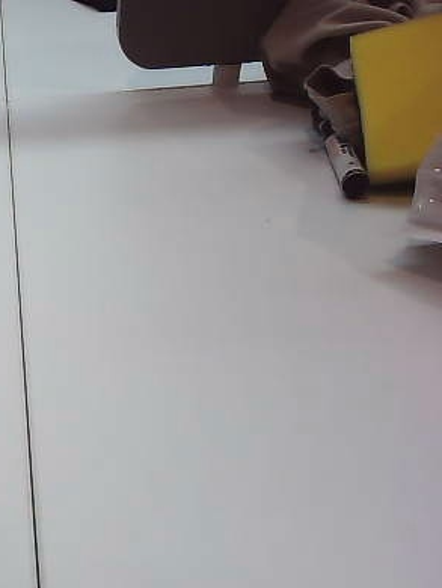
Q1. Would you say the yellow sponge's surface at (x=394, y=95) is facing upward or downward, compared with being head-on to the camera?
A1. Up.

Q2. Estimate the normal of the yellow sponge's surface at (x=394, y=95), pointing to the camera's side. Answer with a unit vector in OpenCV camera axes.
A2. (-0.19, -0.30, -0.94)

